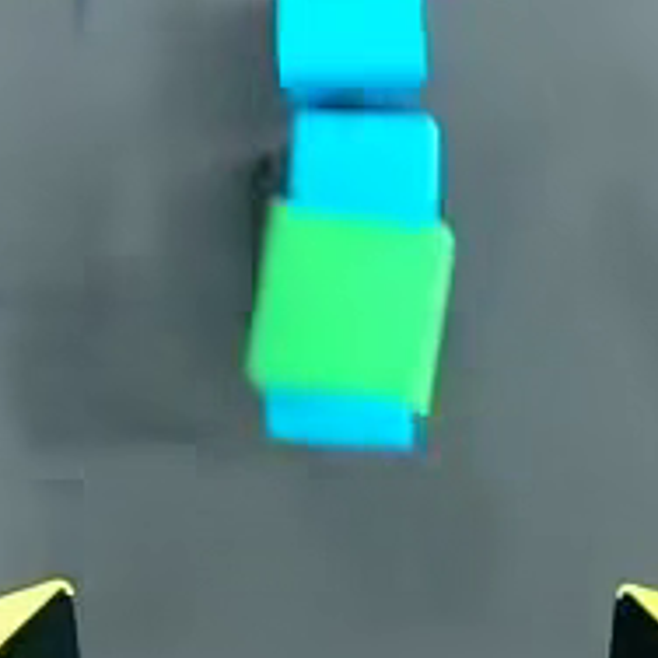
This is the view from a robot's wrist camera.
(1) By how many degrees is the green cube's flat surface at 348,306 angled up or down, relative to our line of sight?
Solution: 2° down
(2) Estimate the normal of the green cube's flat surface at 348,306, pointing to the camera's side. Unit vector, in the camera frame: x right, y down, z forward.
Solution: [-0.01, 0.06, -1.00]
